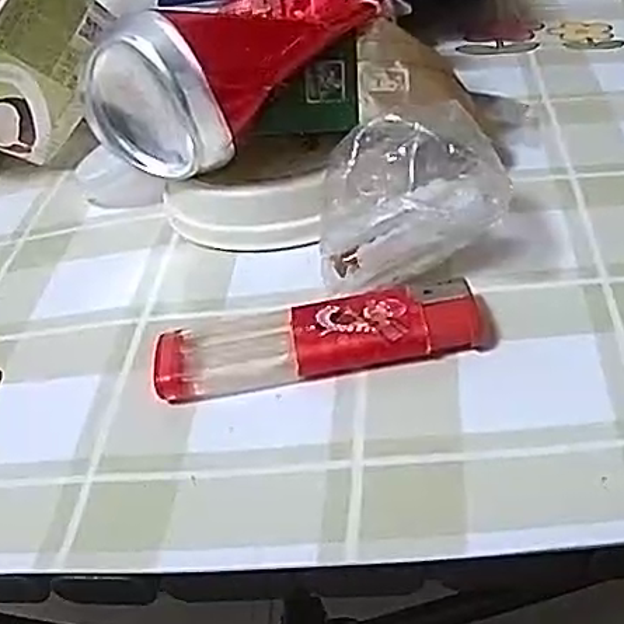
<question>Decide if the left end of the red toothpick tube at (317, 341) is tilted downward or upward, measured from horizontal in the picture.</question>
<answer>Downward.</answer>
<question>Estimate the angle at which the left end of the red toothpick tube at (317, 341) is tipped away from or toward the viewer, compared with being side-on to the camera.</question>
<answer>6 degrees away from the viewer.</answer>
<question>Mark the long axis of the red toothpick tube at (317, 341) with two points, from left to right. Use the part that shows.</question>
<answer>(151, 374) and (484, 311)</answer>
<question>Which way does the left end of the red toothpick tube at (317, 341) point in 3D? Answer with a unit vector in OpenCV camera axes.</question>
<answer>x=-0.98, y=0.18, z=0.11</answer>
